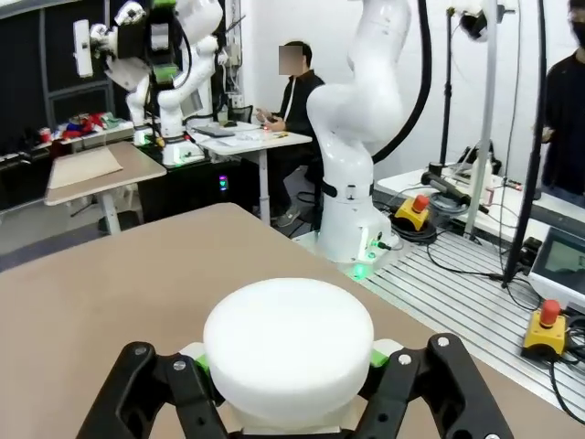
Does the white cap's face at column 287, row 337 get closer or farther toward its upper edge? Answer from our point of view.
farther
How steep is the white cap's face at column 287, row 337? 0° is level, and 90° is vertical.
3°
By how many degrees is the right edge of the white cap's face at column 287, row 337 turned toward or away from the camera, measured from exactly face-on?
6° toward the camera
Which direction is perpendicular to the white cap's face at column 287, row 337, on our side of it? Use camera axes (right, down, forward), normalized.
x=-0.07, y=-0.90, z=-0.44
